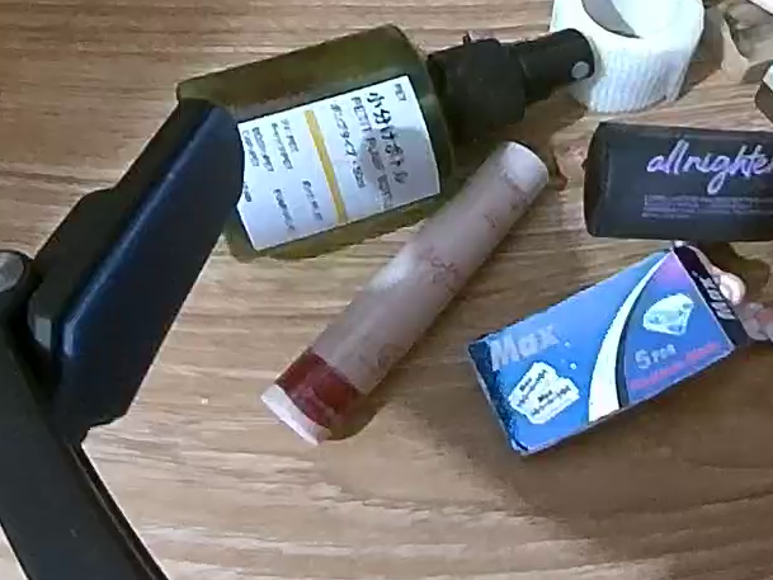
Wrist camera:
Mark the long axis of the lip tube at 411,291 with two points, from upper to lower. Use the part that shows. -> 531,150 and 287,425
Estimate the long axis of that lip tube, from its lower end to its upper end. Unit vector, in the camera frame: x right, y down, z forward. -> [0.63, -0.72, 0.27]
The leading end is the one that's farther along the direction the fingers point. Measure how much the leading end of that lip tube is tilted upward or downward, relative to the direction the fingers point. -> 17° up.
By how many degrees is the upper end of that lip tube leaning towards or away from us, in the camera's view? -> 18° away.
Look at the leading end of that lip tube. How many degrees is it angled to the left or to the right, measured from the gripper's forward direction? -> 33° right.
